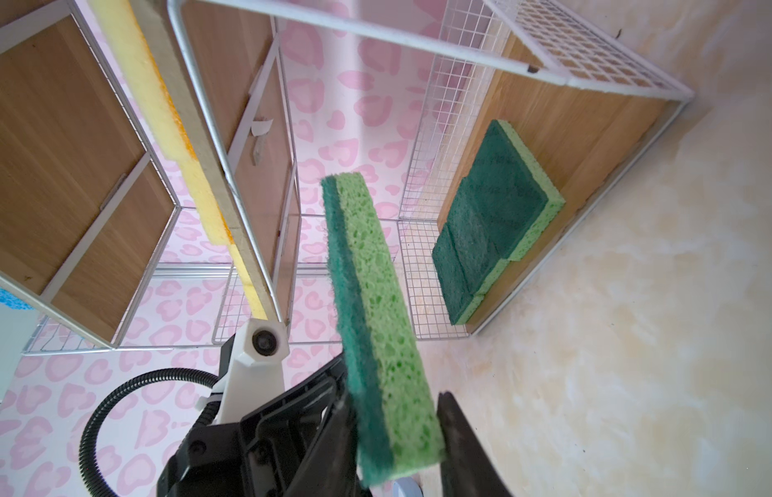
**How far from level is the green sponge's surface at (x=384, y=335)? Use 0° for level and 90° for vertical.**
79 deg

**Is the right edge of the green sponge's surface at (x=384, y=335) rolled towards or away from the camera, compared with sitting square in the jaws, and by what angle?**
towards by 1 deg

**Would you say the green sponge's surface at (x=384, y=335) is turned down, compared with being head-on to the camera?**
no

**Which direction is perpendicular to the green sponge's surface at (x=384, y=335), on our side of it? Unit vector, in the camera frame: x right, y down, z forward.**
x=-0.04, y=-0.60, z=-0.80

